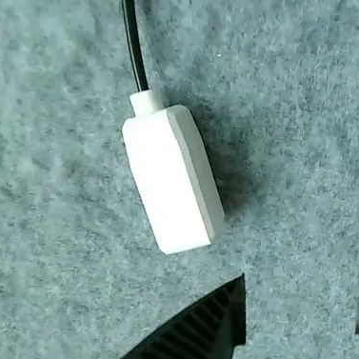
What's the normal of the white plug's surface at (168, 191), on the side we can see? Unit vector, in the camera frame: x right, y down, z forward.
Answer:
(-0.25, 0.27, -0.93)
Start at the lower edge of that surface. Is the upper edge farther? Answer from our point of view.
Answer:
nope
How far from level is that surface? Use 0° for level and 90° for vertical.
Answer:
5°
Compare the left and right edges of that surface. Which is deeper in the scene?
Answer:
left
